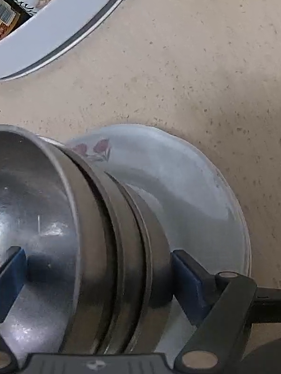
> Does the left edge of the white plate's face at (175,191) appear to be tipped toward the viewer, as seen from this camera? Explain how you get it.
Normal (right, down, forward): [-0.51, -0.27, -0.82]
Result: no
